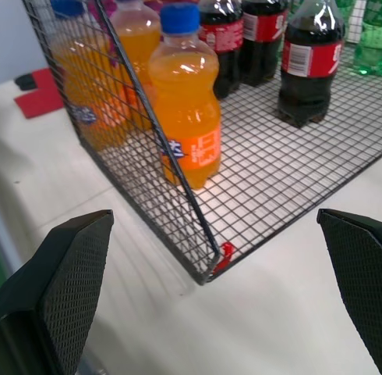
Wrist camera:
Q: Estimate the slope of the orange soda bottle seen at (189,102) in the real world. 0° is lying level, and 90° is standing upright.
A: 81 degrees
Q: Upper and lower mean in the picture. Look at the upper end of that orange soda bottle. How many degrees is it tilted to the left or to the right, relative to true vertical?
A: 3 degrees left
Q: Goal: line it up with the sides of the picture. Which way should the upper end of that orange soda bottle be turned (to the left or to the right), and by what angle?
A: Turn it 8 degrees right
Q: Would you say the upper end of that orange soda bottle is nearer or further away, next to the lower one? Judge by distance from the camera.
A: Nearer
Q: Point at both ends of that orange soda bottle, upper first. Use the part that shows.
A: (174,3) and (201,188)
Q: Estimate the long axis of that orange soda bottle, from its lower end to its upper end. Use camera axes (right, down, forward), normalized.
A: [-0.14, -0.81, -0.58]
